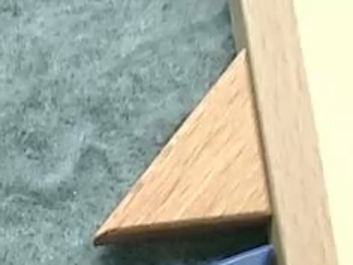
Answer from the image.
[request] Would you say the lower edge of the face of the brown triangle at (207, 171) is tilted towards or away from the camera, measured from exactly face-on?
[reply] towards
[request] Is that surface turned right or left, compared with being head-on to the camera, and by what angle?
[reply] right by 12°
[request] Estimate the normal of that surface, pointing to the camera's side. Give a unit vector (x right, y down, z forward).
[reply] [0.15, -0.42, -0.90]
